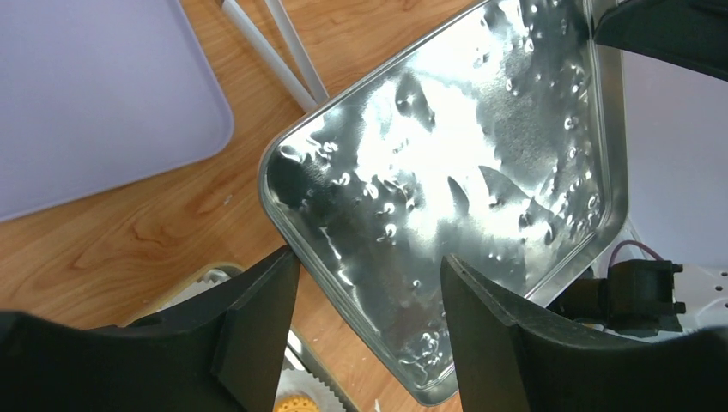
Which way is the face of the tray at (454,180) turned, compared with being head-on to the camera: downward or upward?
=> downward
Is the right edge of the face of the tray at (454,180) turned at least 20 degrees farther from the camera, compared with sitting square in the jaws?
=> yes
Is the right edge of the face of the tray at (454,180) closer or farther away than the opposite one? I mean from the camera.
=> farther away
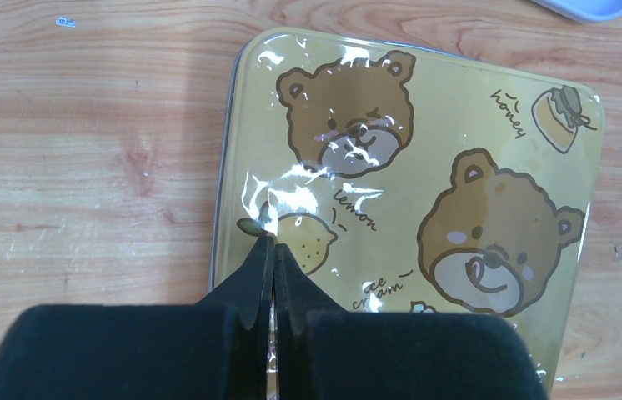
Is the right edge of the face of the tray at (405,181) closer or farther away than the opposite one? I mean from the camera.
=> farther away
